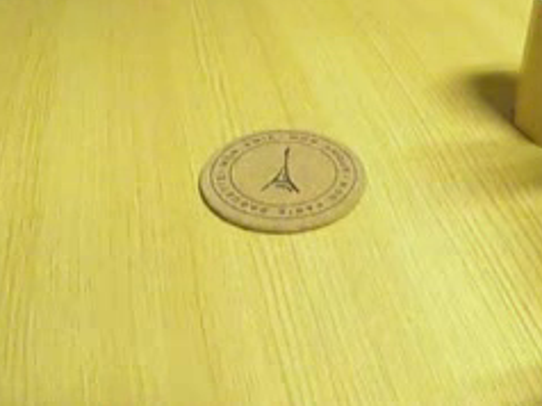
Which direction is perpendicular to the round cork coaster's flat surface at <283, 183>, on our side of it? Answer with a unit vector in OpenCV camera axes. [-0.02, -0.75, -0.66]
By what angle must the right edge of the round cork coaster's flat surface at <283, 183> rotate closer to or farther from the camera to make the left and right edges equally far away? turn it farther from the camera by 1°
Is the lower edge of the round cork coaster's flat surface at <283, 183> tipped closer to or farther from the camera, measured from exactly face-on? closer
